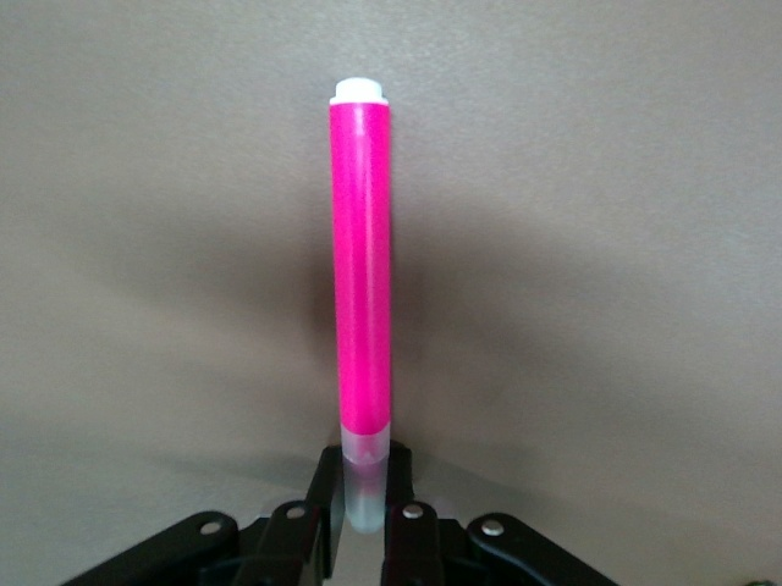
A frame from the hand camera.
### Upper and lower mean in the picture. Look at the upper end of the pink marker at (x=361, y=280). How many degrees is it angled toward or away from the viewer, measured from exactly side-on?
20 degrees toward the viewer

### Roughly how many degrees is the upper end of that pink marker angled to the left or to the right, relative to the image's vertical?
0 degrees

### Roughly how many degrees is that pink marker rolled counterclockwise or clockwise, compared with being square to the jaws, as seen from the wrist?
2 degrees clockwise

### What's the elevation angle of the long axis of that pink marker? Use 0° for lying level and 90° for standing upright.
1 degree

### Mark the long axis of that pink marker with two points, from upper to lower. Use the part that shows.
(x=360, y=78) and (x=363, y=476)

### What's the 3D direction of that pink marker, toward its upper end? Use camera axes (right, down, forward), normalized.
(0.01, -0.95, -0.31)

